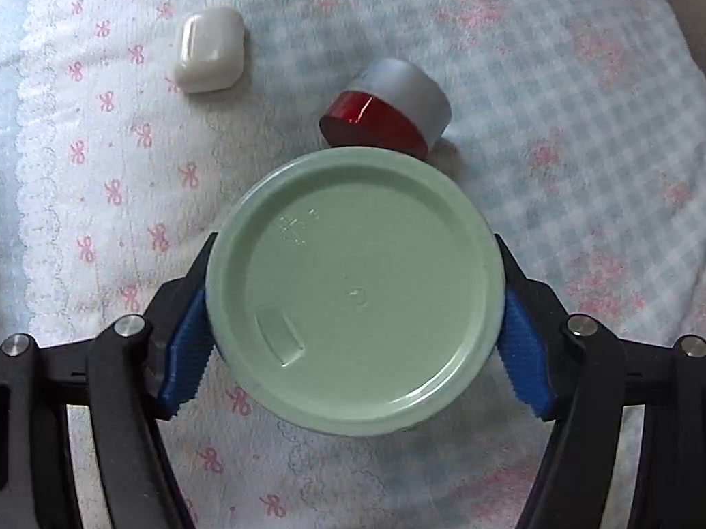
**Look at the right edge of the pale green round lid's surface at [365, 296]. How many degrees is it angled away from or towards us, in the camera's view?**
0°

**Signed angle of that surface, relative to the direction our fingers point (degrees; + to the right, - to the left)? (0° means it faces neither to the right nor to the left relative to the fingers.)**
-2

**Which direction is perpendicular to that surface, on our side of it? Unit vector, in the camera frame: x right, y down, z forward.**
x=-0.03, y=-0.04, z=-1.00

